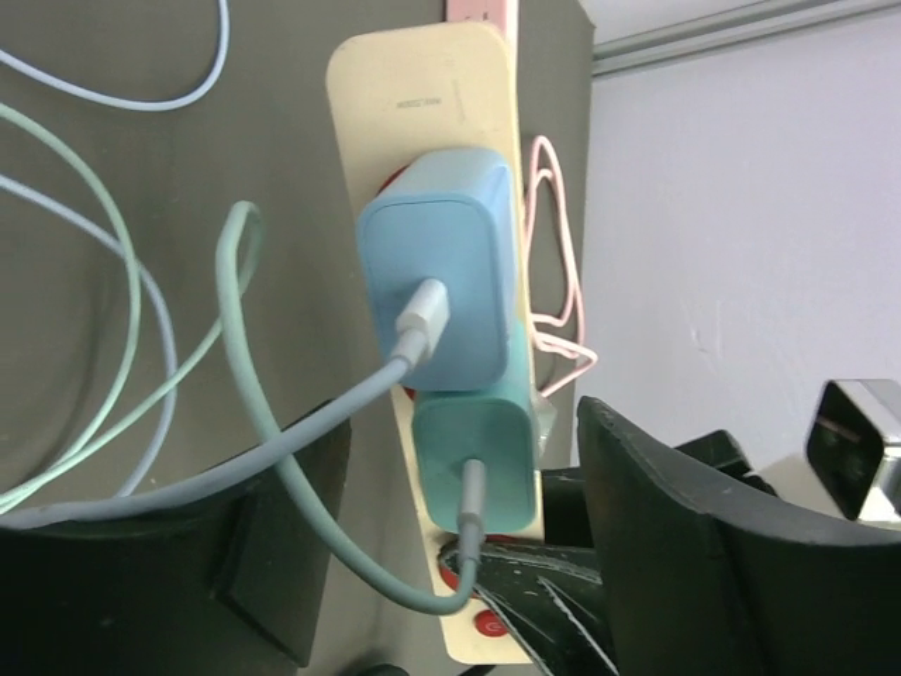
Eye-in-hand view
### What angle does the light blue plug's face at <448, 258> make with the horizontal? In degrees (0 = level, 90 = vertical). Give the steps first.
Normal (right, down, forward): x=-0.14, y=0.30, z=-0.94
Up: x=0.83, y=0.03, z=-0.56
Result: 65°

